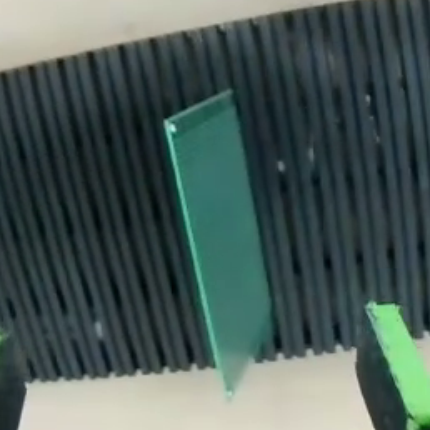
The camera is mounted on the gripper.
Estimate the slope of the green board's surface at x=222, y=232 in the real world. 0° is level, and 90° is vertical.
76°
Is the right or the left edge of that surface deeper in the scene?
right
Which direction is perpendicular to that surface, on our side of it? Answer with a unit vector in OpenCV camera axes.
x=0.93, y=-0.04, z=-0.37
